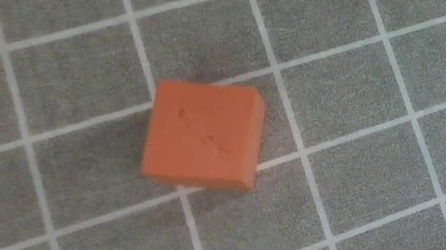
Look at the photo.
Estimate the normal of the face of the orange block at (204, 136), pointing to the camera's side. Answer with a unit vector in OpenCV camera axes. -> (-0.15, -0.19, -0.97)
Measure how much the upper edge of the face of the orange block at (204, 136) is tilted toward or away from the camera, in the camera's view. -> 11 deg away
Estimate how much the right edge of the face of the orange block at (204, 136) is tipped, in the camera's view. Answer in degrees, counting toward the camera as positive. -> 10
